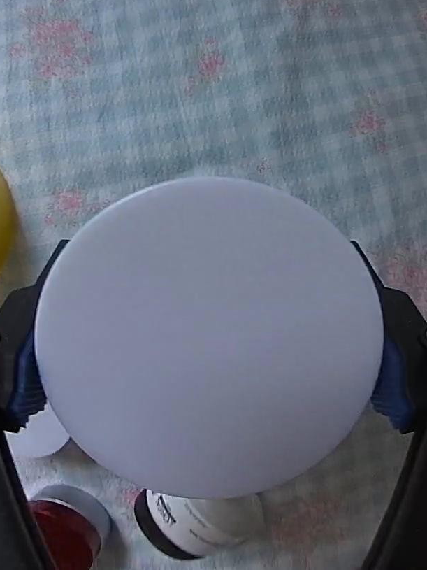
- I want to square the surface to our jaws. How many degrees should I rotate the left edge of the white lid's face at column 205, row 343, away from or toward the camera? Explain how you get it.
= Normal (right, down, forward): (0.04, -0.03, -1.00)
Line between the fingertips: (1.00, 0.00, 0.02)
Result: Turn it away from the camera by 1 deg.
